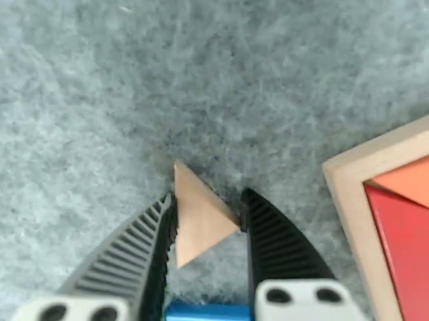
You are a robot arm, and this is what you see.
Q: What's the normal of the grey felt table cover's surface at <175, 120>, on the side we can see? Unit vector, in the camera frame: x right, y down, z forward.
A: x=0.01, y=0.43, z=-0.90
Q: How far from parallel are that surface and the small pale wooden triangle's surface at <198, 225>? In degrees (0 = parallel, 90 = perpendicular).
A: 9°
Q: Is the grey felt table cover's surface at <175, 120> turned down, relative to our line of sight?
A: Yep
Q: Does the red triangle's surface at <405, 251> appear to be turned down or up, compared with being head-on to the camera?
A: Down
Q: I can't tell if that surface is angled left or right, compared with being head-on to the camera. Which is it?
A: Right
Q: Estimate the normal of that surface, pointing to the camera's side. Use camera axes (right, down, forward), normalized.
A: x=0.07, y=0.42, z=-0.90
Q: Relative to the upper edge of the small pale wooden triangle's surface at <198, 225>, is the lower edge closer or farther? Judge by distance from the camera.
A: Farther
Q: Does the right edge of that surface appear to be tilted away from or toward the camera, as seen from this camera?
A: Toward
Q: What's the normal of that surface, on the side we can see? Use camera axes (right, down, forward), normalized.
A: x=-0.11, y=0.35, z=-0.93
